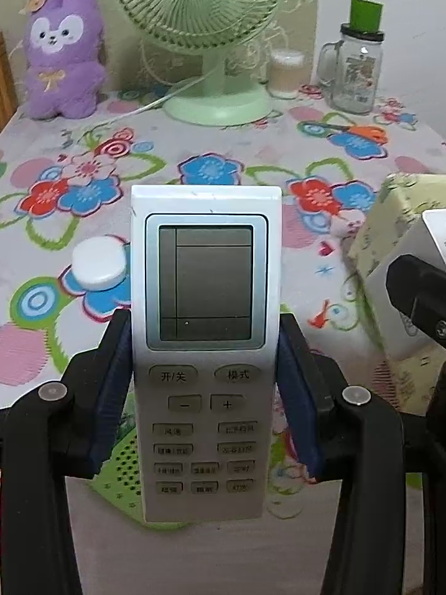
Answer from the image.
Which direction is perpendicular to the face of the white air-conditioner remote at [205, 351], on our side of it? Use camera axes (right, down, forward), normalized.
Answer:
x=0.11, y=0.20, z=-0.97
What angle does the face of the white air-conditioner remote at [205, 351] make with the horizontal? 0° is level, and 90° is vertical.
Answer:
50°.
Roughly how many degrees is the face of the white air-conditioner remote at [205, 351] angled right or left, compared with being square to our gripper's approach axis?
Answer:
Right by 3°.
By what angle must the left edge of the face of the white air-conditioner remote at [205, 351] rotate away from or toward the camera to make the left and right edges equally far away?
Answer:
Turn it away from the camera by 4°.
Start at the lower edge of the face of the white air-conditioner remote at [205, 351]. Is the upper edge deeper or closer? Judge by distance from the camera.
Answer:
Closer.
